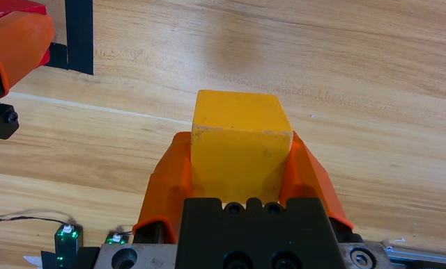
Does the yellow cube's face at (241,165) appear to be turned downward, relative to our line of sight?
Yes

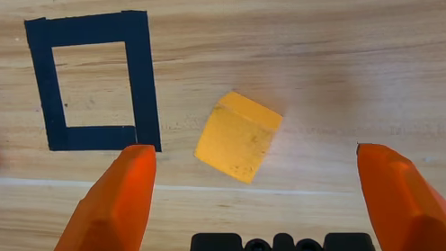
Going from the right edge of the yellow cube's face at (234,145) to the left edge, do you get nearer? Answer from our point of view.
No

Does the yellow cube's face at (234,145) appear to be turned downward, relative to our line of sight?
Yes

